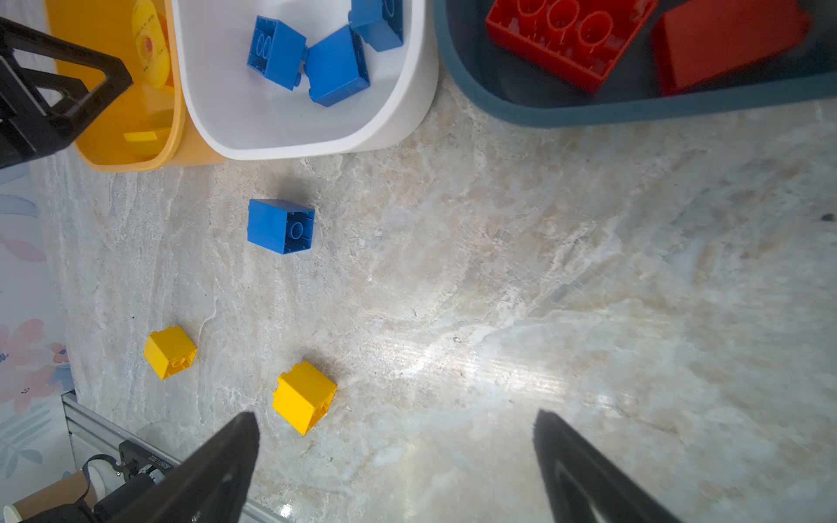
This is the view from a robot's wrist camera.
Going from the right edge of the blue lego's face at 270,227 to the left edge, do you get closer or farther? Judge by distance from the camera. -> Farther.
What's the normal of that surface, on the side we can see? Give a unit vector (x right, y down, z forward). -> [-0.35, 0.16, -0.92]
